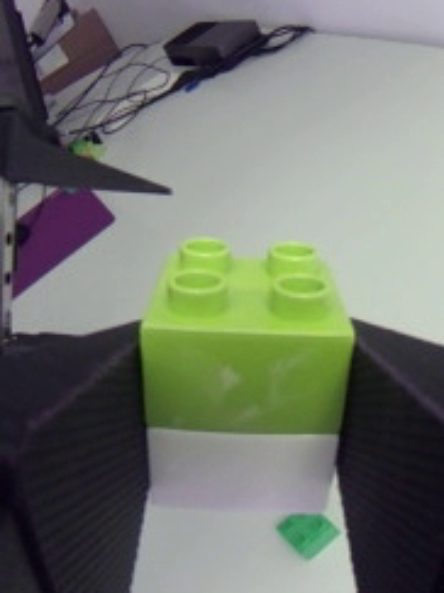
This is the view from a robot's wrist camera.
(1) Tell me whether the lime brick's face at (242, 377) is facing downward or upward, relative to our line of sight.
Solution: Down
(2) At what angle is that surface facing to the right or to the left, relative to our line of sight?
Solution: Left by 1 degree
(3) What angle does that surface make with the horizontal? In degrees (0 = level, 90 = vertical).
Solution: 69 degrees
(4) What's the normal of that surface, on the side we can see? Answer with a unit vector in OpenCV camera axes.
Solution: [-0.05, 0.39, -0.92]
